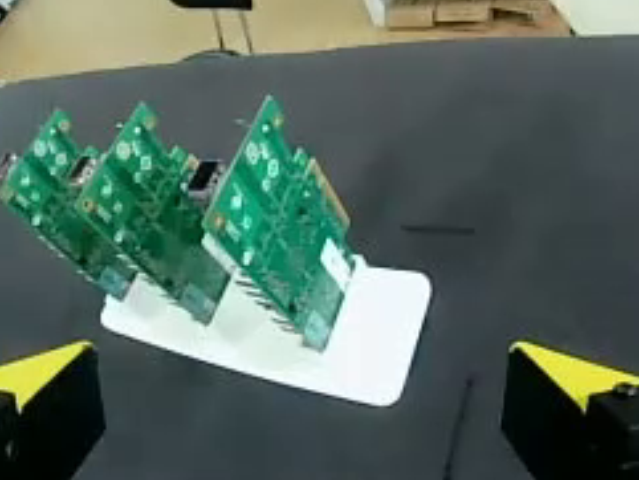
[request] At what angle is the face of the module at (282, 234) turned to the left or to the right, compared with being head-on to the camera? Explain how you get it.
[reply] Normal (right, down, forward): x=0.86, y=0.12, z=-0.49
Result: 57° right.
